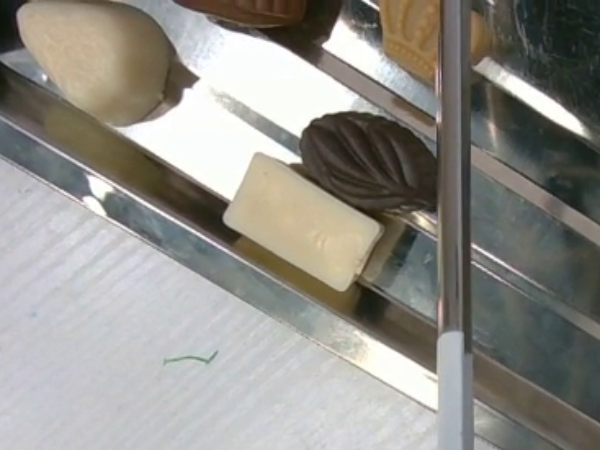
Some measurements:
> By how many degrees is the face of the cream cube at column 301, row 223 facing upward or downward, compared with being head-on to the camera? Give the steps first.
Normal (right, down, forward): x=-0.35, y=0.06, z=-0.94
Result: Downward by 3 degrees.
